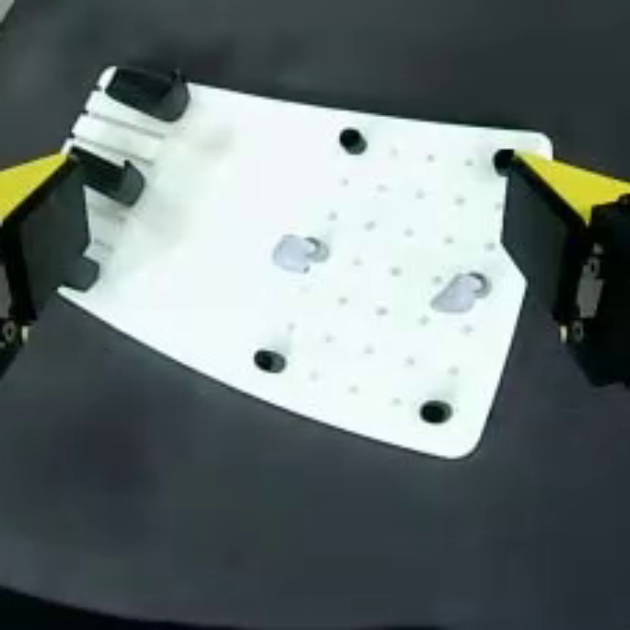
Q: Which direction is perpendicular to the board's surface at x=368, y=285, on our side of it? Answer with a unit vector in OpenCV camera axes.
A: (-0.35, -0.14, -0.93)
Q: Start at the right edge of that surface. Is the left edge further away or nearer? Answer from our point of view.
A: Further away
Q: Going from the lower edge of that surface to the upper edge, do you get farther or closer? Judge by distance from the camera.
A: Farther
